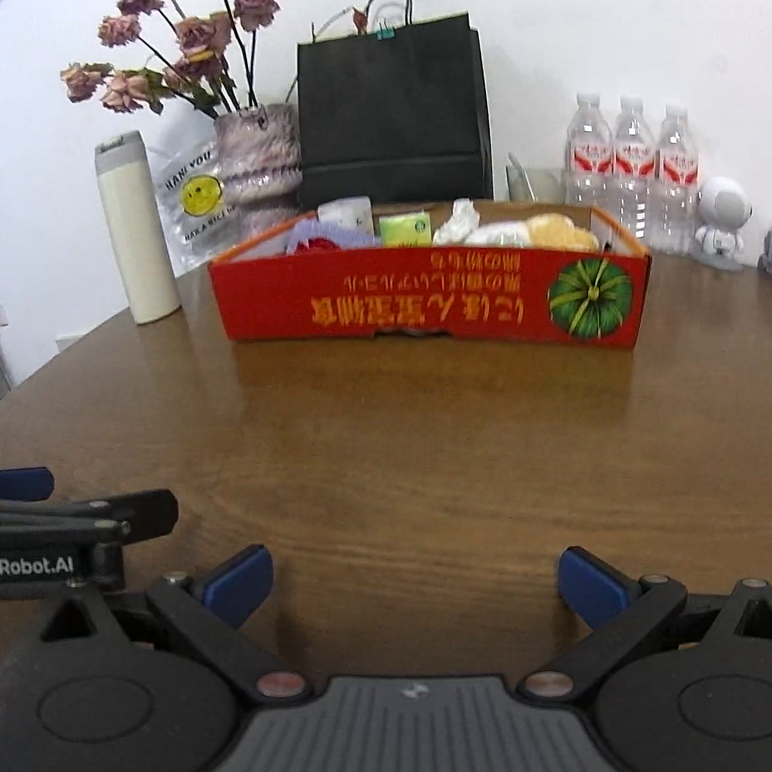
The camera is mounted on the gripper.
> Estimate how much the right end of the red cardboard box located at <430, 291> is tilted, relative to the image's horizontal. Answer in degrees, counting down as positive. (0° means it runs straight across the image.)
0
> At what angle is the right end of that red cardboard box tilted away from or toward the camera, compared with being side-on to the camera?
toward by 14°
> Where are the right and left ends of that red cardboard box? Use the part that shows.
<648, 303> and <211, 303>
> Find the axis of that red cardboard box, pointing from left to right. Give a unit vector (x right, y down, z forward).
x=0.96, y=0.03, z=-0.28
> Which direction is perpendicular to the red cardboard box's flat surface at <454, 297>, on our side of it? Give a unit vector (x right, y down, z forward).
x=-0.27, y=0.53, z=-0.80
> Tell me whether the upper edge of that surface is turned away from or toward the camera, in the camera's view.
toward
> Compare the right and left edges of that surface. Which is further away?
left
